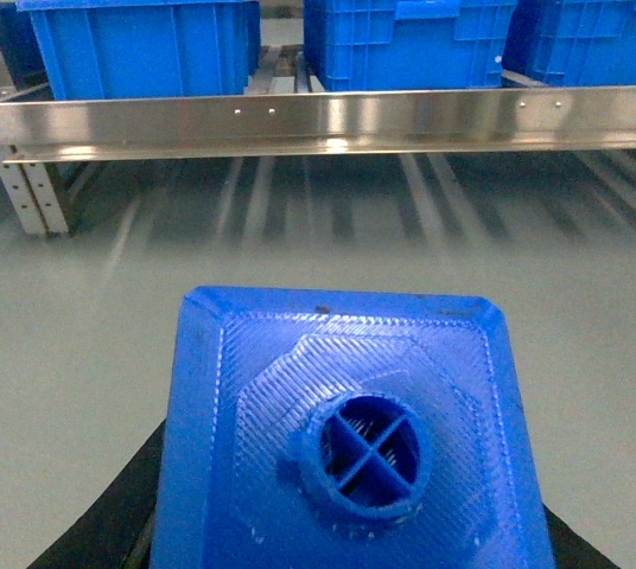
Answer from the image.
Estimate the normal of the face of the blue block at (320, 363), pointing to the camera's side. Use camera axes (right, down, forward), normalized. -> (0.12, -0.28, -0.95)
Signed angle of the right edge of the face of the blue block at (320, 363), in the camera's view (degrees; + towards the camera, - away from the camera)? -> -8
